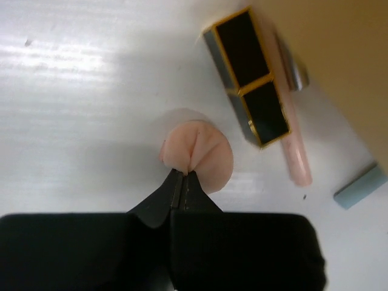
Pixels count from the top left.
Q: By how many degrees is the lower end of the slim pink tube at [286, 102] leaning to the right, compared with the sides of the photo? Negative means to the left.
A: 12
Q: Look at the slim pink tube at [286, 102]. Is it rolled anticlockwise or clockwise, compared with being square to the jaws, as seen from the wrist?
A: Anticlockwise.
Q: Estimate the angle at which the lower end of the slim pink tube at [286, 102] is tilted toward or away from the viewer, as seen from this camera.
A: 19 degrees away from the viewer.
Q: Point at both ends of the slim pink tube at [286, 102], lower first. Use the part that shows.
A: [304, 186] and [266, 13]
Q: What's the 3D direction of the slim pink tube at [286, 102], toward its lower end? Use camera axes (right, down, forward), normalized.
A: (0.34, 0.87, 0.35)
